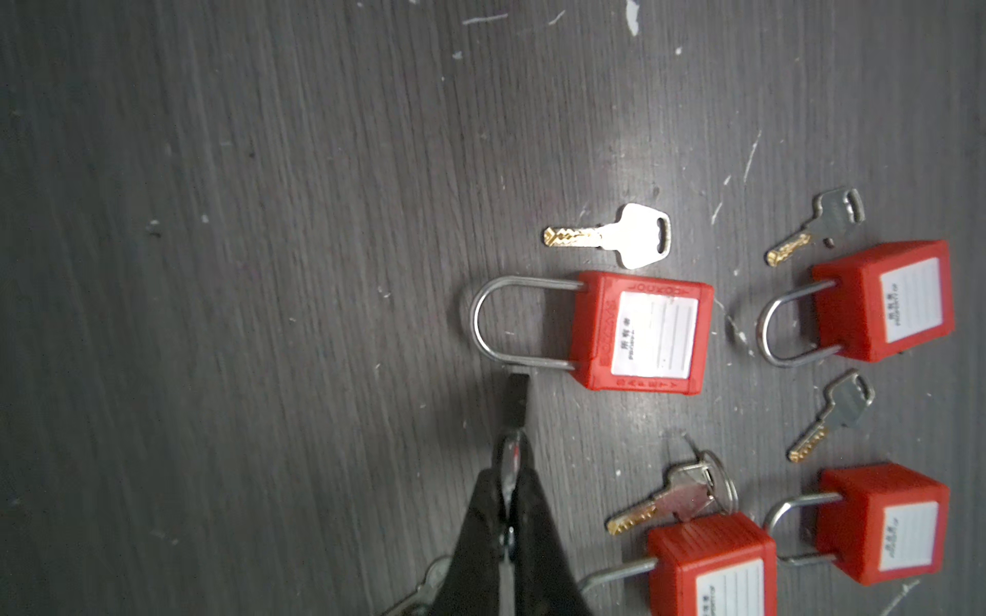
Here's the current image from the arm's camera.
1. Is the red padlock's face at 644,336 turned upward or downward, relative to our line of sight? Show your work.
Normal (right, down, forward): x=0.13, y=0.11, z=-0.99
Result: Downward.
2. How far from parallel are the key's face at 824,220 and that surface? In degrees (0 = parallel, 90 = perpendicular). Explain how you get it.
Normal (right, down, forward): x=0.17, y=0.12, z=-0.98
Other normal: x=0.13, y=0.11, z=-0.99
Result: 2°.
